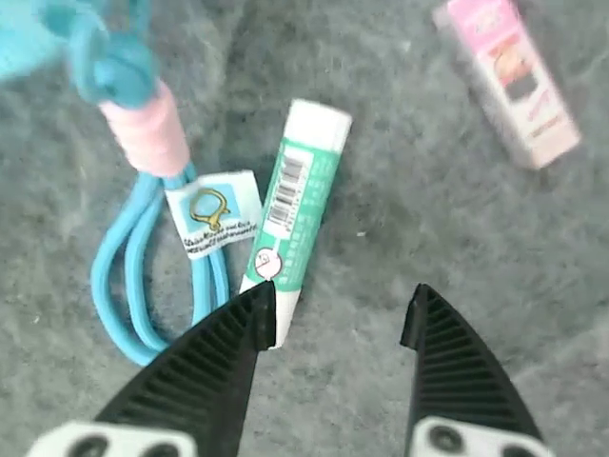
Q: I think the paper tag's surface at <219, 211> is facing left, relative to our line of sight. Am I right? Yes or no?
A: no
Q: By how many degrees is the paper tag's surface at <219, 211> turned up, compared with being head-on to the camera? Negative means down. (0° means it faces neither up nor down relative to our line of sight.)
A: -29
